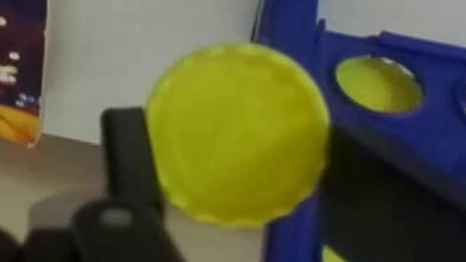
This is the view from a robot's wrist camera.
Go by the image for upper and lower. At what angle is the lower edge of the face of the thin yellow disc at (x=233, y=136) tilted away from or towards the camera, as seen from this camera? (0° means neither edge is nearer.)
6 degrees away from the camera
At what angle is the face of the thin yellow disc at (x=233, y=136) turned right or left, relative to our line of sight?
5 degrees right
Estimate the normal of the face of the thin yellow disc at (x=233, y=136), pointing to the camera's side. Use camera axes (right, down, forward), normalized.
[0.09, 0.10, -0.99]
